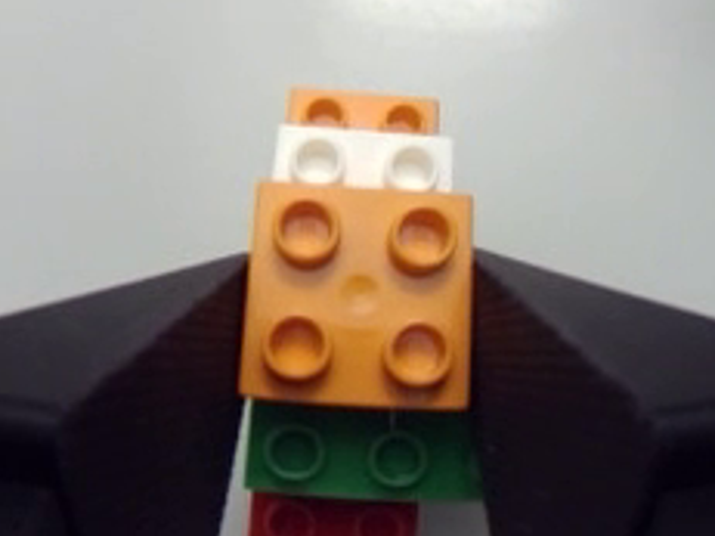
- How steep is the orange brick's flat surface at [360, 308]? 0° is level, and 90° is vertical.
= 3°
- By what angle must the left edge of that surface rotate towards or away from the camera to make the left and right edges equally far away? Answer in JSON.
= {"turn": "away", "degrees": 1}
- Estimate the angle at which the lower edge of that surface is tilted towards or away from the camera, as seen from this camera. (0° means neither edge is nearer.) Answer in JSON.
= {"direction": "towards", "degrees": 6}
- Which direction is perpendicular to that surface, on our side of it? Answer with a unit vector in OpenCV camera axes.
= x=0.01, y=-0.17, z=-0.99
